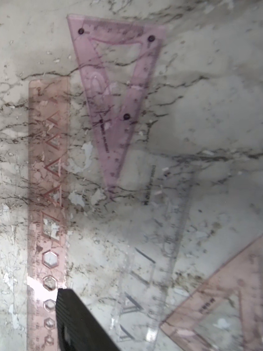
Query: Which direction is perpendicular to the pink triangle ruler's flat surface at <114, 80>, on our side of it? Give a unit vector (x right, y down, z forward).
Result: x=0.29, y=0.01, z=-0.96
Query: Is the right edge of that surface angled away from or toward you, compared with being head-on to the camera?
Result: Away.
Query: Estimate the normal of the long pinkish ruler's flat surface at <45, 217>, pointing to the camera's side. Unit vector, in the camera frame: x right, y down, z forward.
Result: x=0.30, y=0.01, z=-0.95
